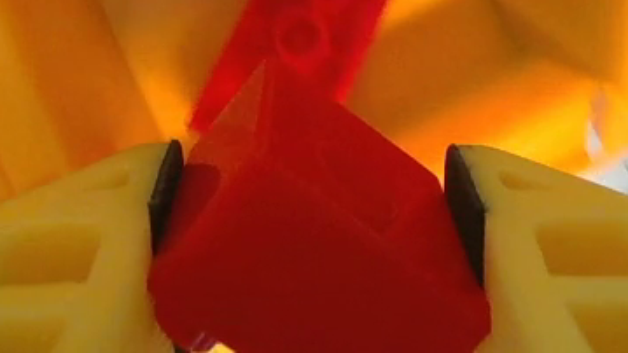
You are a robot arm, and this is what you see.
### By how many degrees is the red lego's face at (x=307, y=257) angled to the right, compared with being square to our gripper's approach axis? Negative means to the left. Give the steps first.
Normal (right, down, forward): x=0.00, y=0.46, z=-0.89
Fingers: x=-0.01, y=-0.71, z=0.70
Result: 0

